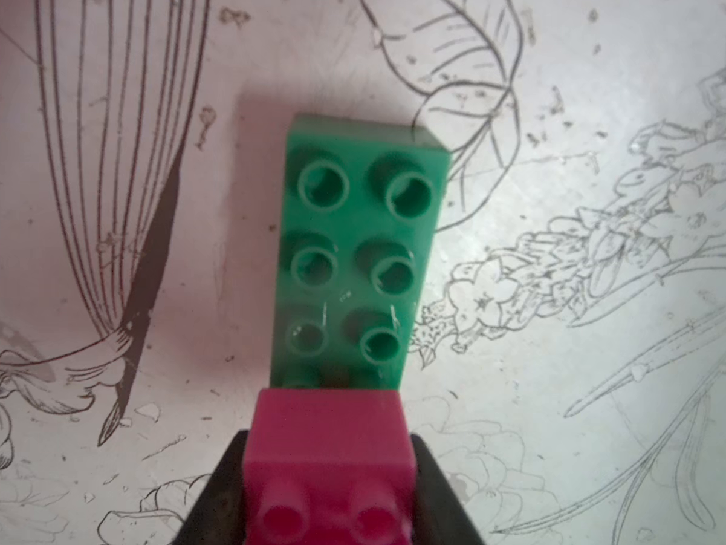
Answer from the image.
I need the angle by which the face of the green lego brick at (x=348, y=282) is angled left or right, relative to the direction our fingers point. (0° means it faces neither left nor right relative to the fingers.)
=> 1 degree left
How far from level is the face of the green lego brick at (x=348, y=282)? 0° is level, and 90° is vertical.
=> 2 degrees
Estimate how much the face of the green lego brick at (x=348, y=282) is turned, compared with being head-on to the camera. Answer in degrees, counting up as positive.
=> -30
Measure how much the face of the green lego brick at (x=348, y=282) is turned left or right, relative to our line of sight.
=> 1 degree right
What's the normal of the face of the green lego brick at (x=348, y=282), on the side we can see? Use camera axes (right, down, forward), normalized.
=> (0.05, 0.48, -0.88)
